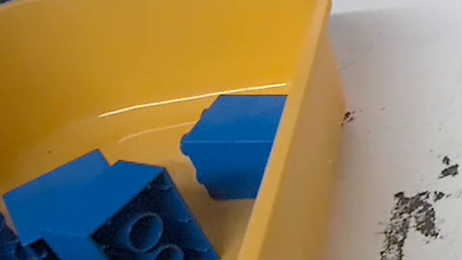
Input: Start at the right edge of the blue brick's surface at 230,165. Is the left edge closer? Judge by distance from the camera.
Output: no
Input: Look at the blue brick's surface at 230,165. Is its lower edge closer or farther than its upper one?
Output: farther
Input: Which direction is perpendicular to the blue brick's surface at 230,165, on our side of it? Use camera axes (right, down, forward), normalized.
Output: x=-0.46, y=0.60, z=-0.66
